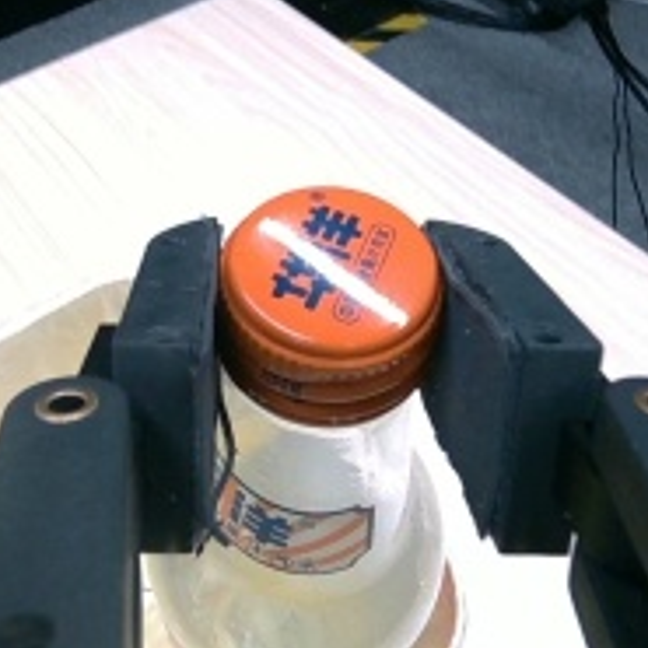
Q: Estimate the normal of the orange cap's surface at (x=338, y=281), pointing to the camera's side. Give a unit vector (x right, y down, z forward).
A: x=0.09, y=-0.55, z=-0.83
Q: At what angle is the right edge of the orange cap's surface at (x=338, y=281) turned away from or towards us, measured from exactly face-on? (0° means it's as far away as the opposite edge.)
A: 8 degrees away from us
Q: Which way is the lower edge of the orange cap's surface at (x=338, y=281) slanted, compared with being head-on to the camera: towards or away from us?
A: towards us
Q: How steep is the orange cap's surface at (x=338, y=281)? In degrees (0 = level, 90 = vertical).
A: 2 degrees
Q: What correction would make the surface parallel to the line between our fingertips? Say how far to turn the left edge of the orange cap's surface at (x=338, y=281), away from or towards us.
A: turn it 1 degree away from us
